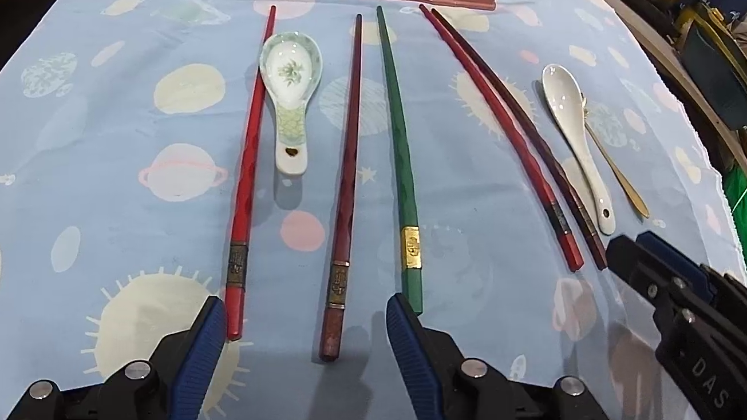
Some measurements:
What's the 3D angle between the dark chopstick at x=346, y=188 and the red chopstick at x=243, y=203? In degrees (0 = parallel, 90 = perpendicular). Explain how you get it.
Ends: lower x=328, y=361; upper x=358, y=15
Axis, upper to lower (right, down, forward): x=-0.04, y=0.86, z=-0.51
Other ends: upper x=262, y=67; lower x=231, y=340
Other axis, lower to upper: x=-0.09, y=-0.87, z=0.49
Result: 7 deg
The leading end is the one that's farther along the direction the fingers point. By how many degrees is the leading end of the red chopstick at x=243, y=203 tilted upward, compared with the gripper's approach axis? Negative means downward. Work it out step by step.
Ends: upper x=262, y=67; lower x=231, y=340
Axis, lower to upper (right, down, forward): x=-0.09, y=-0.87, z=0.49
Fingers: x=-0.20, y=-0.27, z=0.94
Result: 45
